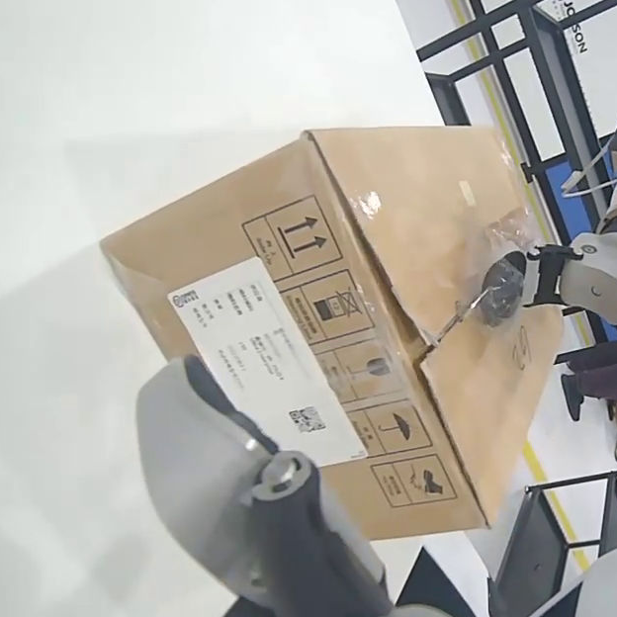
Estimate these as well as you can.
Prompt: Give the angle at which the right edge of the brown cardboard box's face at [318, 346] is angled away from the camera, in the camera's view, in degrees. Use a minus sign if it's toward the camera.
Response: -37

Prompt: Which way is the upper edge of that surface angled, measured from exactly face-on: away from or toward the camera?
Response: Toward the camera

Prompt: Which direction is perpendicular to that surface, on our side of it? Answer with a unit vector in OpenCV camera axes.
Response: [-0.57, 0.34, -0.75]

